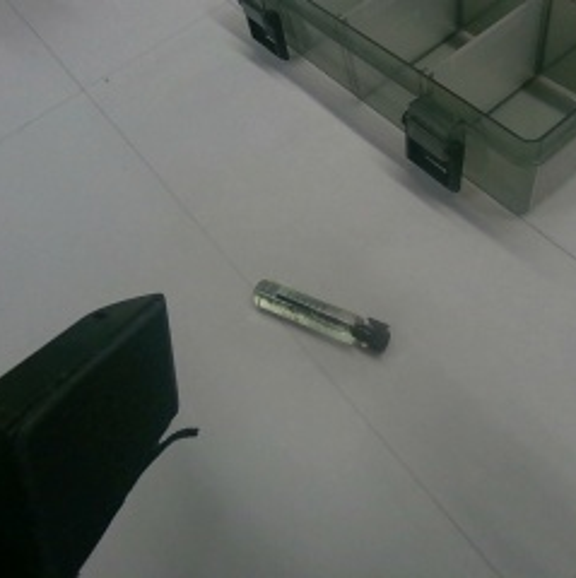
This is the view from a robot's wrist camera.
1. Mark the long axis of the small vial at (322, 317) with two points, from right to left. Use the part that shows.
(388, 343) and (255, 290)
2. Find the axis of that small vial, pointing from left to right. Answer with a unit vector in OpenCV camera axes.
(0.80, 0.31, -0.50)
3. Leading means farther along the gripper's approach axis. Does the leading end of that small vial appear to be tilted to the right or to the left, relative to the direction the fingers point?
to the left
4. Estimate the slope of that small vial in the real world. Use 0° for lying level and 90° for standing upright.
3 degrees
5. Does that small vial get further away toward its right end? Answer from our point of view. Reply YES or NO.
NO
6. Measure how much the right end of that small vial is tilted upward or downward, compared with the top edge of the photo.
22 degrees downward
